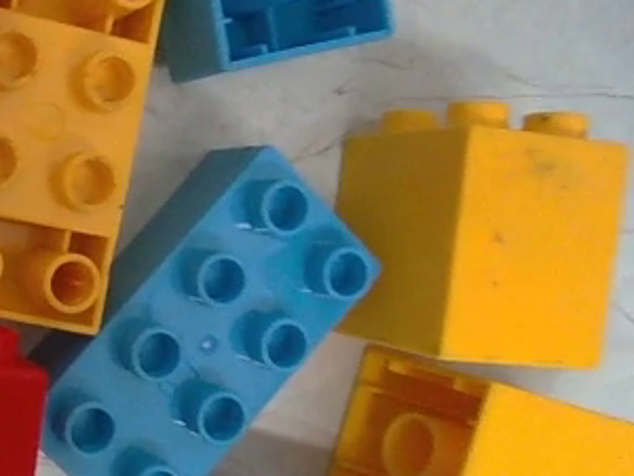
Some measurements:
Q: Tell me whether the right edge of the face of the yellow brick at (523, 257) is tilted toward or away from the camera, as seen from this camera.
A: Away.
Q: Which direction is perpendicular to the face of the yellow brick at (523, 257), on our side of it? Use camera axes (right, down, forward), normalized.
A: x=0.57, y=0.05, z=-0.82
